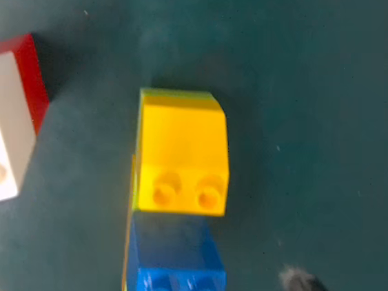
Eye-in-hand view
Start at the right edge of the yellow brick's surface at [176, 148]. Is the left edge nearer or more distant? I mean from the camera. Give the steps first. Normal (right, down, forward): (0.26, -0.11, -0.96)
Result: nearer
